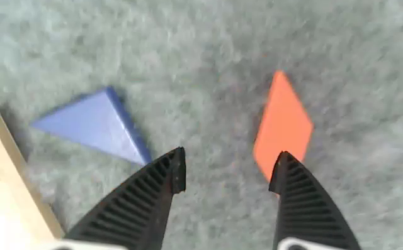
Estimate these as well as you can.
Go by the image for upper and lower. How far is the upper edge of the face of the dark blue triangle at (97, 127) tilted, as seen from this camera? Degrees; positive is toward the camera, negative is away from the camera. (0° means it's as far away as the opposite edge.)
14
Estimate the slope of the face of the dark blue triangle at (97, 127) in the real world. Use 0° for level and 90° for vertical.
3 deg.
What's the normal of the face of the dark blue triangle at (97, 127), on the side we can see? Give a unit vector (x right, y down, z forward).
[-0.02, 0.23, -0.97]
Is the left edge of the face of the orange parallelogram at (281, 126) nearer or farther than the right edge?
Nearer.
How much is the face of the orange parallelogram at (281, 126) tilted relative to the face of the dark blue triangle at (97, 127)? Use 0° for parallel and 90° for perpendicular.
21 deg.
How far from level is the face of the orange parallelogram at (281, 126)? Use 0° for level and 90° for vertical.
19 deg.
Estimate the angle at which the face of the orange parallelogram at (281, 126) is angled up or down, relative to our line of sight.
Down by 10 deg.
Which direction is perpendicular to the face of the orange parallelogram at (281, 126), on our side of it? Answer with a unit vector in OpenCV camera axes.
[0.33, 0.14, -0.93]
